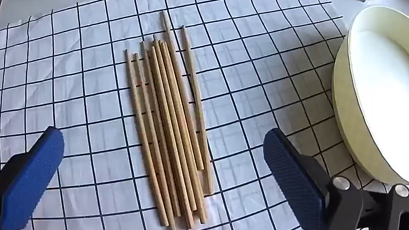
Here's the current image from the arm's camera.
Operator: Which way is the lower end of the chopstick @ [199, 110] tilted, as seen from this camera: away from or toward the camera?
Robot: Toward.
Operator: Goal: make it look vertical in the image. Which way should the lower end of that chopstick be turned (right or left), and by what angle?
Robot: Turn it 10° left.
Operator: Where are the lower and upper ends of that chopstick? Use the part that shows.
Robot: [212, 194] and [184, 25]
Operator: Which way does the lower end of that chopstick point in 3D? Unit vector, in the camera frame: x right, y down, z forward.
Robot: x=0.17, y=0.94, z=-0.30
